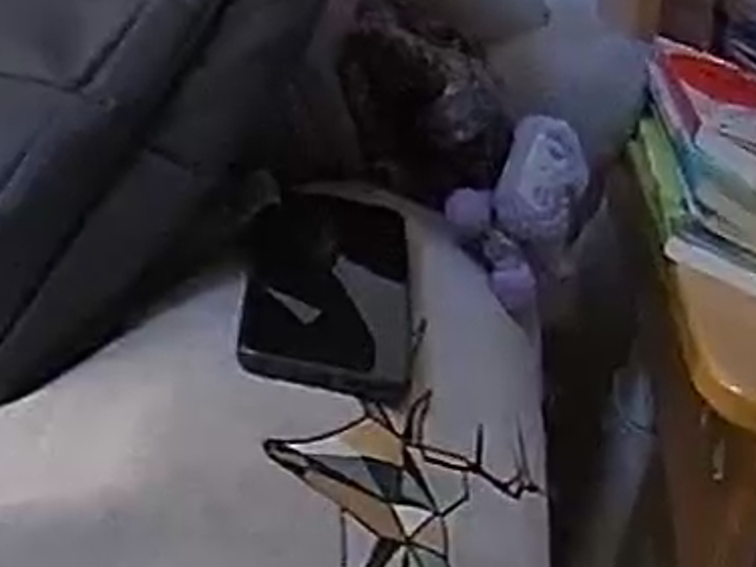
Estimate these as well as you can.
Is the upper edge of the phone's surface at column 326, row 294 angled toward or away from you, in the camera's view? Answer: away from me
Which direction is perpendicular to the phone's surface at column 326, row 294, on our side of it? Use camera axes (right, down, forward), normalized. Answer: [0.17, -0.85, -0.50]
